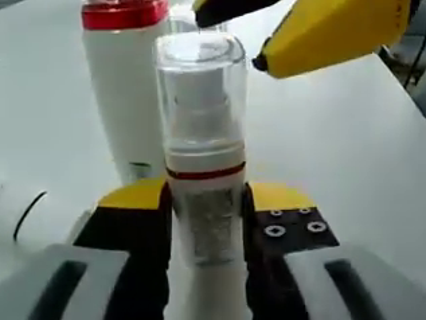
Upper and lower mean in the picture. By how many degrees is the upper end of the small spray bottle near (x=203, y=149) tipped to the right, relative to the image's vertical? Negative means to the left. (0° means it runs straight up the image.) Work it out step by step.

Ends: upper (x=197, y=30); lower (x=211, y=266)
Result: -3

